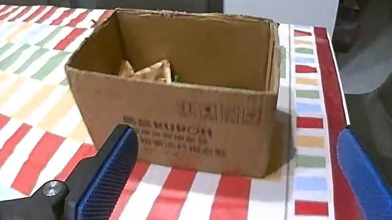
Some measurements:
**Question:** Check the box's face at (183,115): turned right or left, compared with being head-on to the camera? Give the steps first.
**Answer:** Normal (right, down, forward): (-0.22, 0.71, -0.66)
Result: Left

